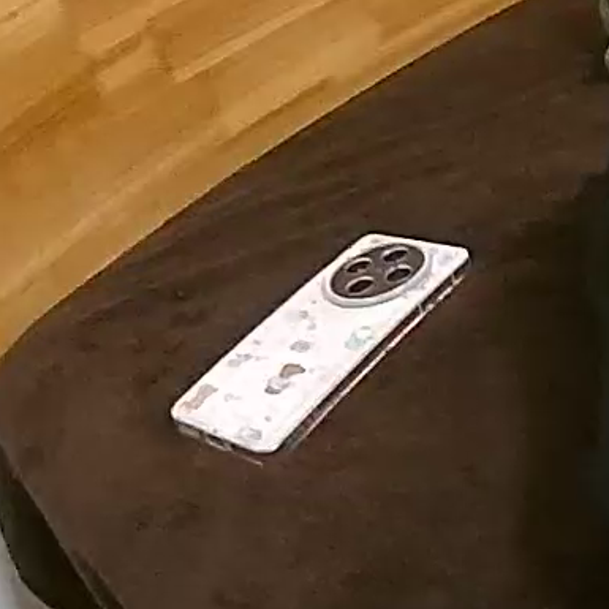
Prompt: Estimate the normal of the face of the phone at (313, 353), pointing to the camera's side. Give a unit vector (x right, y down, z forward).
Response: [-0.32, -0.82, -0.48]

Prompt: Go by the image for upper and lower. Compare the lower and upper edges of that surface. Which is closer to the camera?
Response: the lower edge

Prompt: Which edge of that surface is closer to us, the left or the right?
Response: the right edge

